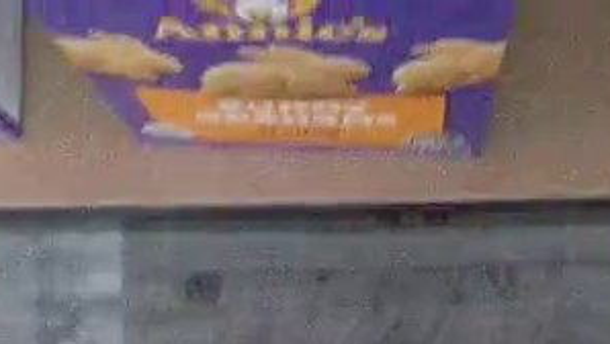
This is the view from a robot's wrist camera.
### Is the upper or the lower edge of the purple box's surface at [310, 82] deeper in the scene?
the lower edge

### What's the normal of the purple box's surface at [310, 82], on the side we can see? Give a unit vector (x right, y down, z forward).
(-0.03, 0.97, -0.22)

